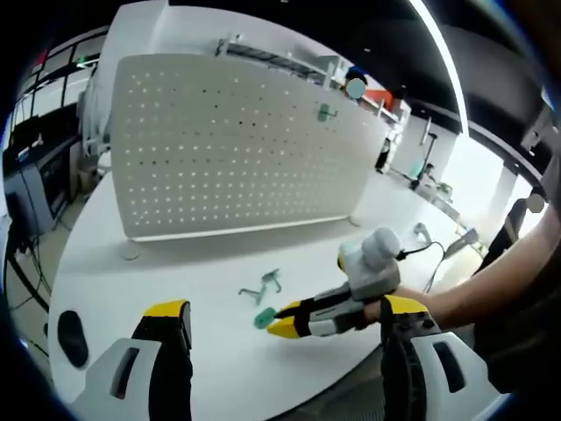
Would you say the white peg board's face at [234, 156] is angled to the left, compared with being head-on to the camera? no
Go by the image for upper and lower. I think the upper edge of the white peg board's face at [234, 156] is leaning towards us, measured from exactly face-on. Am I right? yes
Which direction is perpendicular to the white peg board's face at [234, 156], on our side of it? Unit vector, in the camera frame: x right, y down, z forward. [0.46, 0.55, -0.70]
